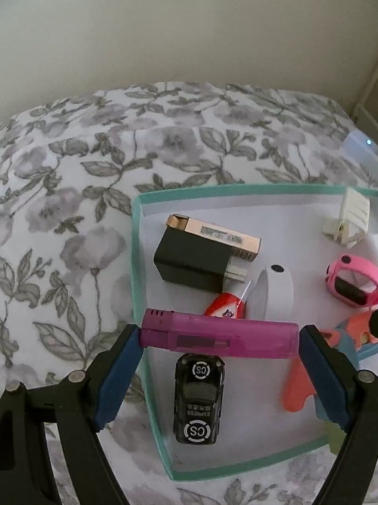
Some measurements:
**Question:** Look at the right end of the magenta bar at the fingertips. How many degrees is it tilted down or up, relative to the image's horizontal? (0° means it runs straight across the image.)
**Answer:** 6 degrees down.

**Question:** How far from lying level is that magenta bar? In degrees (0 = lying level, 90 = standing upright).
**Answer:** 4 degrees.

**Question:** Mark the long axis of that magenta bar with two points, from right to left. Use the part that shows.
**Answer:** 299,342 and 141,327

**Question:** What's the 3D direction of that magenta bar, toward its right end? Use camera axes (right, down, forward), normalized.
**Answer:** [0.99, 0.10, -0.13]

